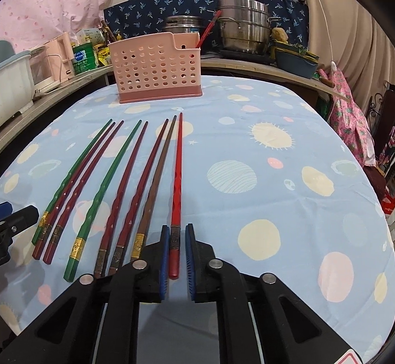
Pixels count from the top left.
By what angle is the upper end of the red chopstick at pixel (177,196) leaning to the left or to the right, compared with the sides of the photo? Right by 3 degrees
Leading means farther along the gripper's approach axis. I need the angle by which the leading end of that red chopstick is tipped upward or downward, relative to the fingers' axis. Up by 34 degrees
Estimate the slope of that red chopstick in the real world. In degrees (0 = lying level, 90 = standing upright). 0 degrees
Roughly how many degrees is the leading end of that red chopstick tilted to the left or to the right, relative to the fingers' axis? Right by 2 degrees
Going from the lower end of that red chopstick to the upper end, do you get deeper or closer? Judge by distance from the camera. Deeper
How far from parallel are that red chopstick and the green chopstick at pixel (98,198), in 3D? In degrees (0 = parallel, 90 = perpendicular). 5 degrees
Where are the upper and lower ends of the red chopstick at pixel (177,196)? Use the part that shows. (181,112) and (173,279)
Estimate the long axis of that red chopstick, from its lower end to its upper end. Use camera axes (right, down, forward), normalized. (-0.04, -0.73, 0.68)
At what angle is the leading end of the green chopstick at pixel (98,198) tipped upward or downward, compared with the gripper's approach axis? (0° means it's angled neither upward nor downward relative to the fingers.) Up by 34 degrees
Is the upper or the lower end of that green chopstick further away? Upper
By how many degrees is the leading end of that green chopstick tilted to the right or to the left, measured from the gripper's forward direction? Right by 8 degrees
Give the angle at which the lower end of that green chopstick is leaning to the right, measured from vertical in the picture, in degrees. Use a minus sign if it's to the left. -25
